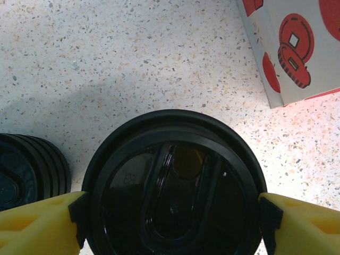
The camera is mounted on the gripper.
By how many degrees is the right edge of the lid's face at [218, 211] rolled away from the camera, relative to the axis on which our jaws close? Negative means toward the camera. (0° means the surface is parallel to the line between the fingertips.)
1
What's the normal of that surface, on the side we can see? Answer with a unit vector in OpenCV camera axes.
x=-0.01, y=0.06, z=-1.00
